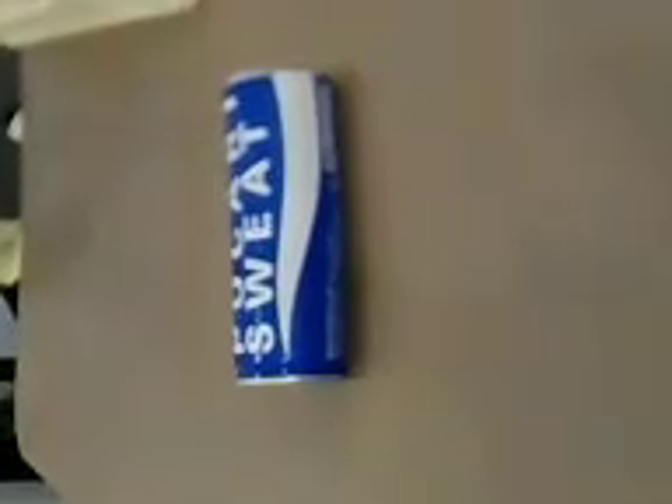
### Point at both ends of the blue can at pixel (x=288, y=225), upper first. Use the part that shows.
(x=277, y=72) and (x=292, y=378)

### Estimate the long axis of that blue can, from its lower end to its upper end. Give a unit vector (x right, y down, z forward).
(-0.04, -1.00, 0.06)

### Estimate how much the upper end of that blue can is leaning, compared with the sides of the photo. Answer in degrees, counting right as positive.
-3

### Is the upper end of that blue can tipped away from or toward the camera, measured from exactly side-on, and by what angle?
away from the camera by 5°

